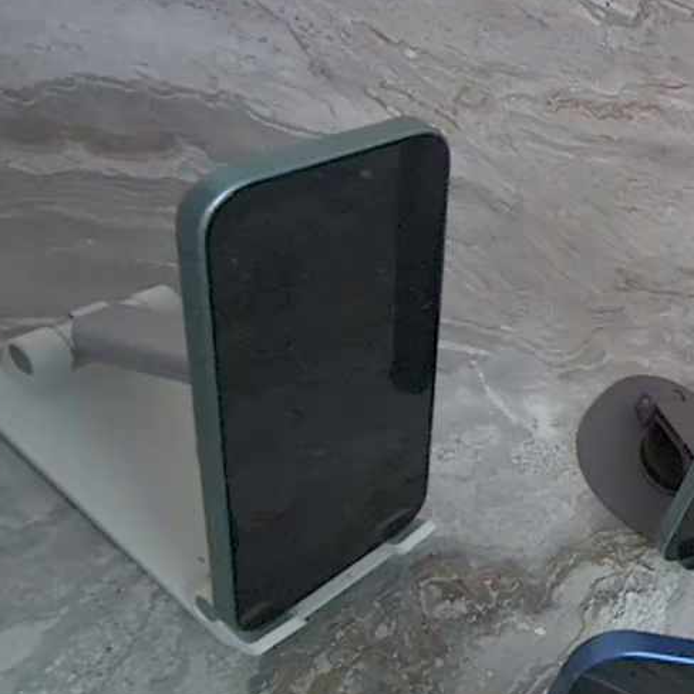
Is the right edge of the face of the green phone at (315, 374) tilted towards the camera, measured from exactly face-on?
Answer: no
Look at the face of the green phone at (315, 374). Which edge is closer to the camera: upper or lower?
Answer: upper
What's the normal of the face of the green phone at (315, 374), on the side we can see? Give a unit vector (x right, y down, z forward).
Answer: (0.66, 0.47, -0.58)
